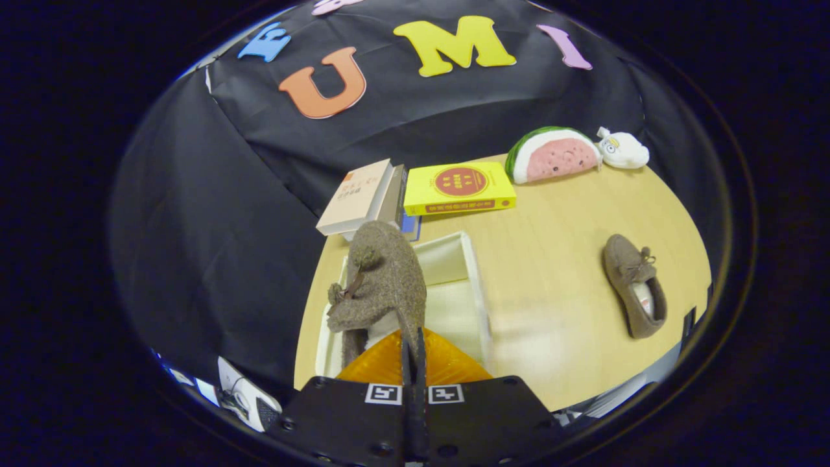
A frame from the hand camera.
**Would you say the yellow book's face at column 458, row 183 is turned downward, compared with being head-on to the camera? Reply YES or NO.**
NO

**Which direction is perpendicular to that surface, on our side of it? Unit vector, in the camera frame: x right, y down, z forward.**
(-0.19, -0.60, -0.78)

